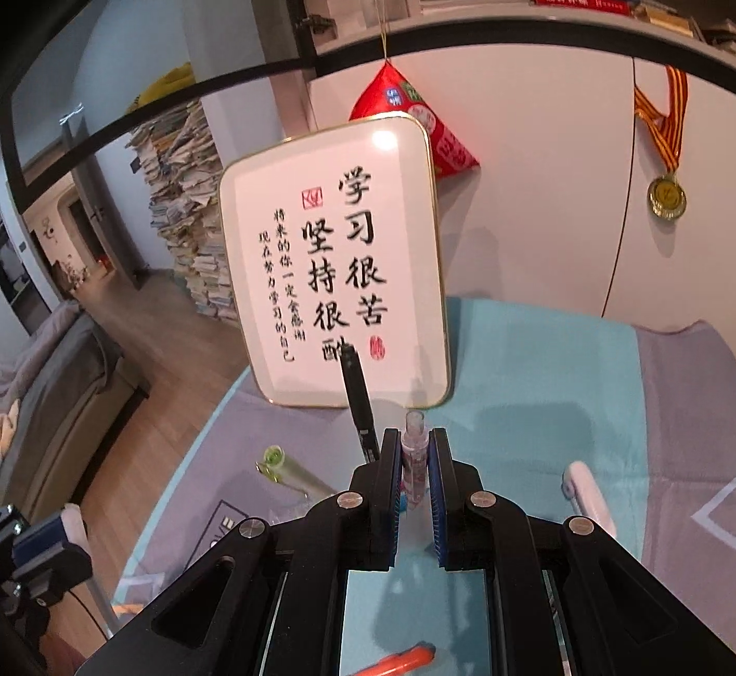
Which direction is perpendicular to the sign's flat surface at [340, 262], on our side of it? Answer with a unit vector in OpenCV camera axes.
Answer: (-0.28, 0.34, -0.90)
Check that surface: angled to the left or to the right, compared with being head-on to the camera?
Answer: Left.
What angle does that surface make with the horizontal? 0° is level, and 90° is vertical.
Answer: 64 deg.
